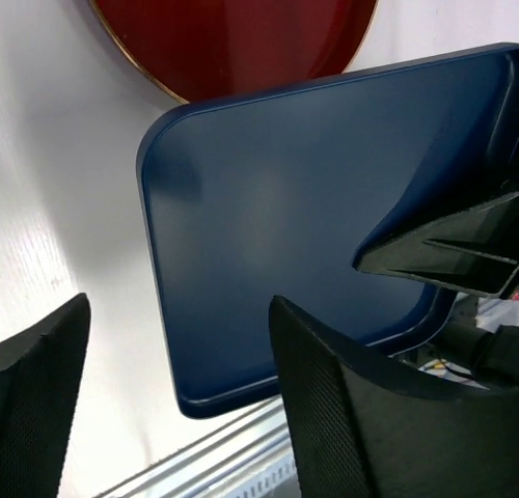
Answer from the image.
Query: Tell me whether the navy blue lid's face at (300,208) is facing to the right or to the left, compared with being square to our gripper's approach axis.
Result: Right
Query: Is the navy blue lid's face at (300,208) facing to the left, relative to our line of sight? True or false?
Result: False
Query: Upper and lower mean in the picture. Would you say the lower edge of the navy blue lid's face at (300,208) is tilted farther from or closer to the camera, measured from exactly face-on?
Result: Farther
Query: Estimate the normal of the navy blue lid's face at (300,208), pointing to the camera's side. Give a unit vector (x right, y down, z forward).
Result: (0.45, 0.51, -0.73)
